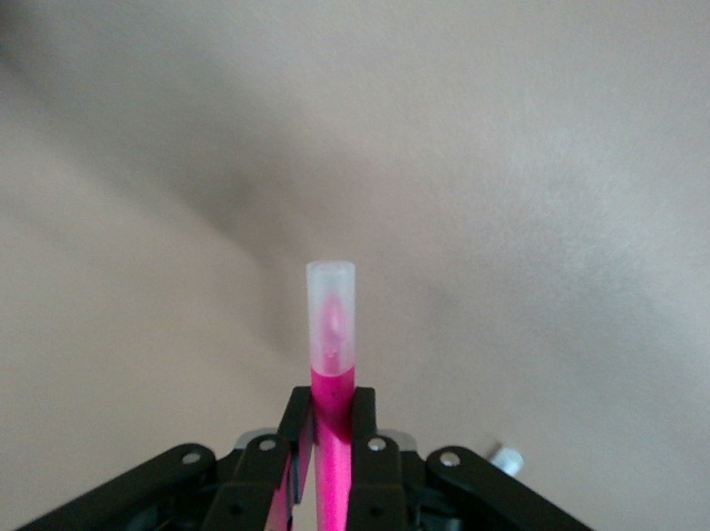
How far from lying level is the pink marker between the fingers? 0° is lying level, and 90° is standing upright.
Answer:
12°.
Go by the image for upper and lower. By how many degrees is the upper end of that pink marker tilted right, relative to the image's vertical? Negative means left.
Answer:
0
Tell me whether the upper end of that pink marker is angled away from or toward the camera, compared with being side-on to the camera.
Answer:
Toward the camera.
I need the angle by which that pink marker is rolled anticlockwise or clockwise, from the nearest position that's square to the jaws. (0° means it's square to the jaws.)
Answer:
Clockwise by 2°.
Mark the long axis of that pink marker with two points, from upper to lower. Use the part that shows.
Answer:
331,260 and 332,530
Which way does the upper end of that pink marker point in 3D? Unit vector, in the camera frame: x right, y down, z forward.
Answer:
x=0.01, y=-0.97, z=-0.23
